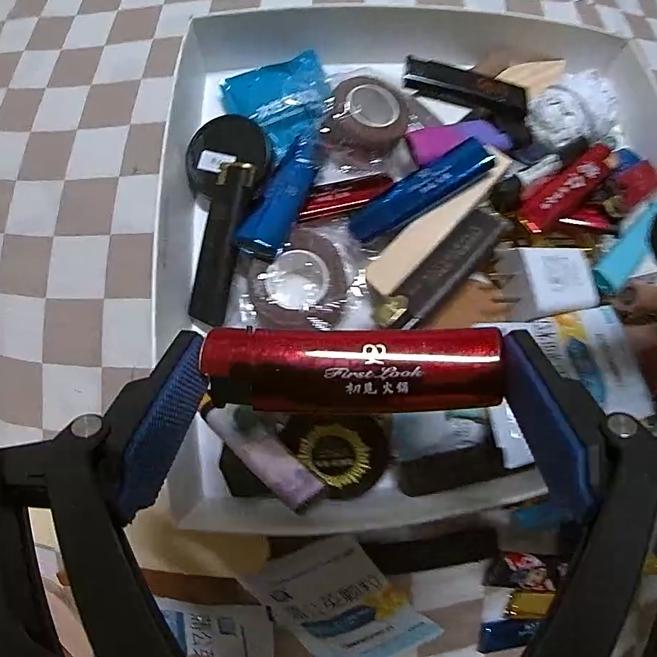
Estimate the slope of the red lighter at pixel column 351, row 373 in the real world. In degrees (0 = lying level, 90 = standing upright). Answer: 4 degrees.
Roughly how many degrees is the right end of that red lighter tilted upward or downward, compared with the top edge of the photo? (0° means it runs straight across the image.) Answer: 0 degrees.
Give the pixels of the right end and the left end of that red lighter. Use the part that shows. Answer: column 503, row 367 and column 199, row 367
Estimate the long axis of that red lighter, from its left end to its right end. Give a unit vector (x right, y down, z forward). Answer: (1.00, 0.01, -0.03)
